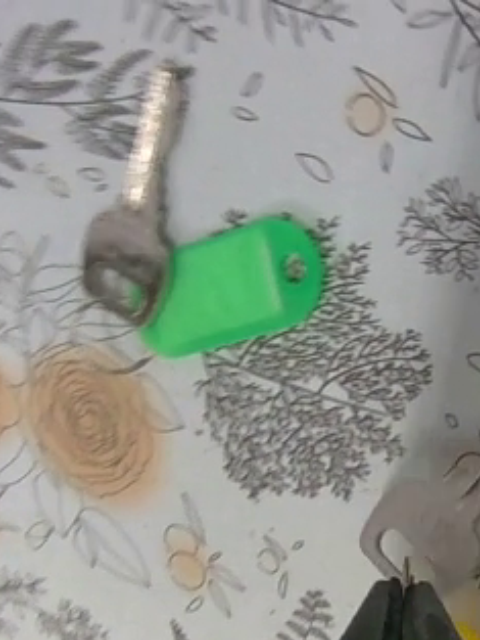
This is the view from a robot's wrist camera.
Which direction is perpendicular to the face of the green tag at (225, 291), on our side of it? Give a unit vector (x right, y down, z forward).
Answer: (-0.53, 0.08, -0.84)
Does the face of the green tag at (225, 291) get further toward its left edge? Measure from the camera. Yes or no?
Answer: yes
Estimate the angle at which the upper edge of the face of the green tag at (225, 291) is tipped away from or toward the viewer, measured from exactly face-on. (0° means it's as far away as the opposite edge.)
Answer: toward the viewer by 4 degrees
